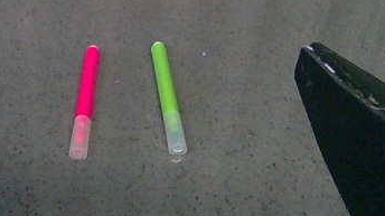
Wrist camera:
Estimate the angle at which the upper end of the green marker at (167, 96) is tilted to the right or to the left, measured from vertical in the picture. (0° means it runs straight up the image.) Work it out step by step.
Ends: upper (156, 42); lower (179, 154)
Result: To the left by 11 deg

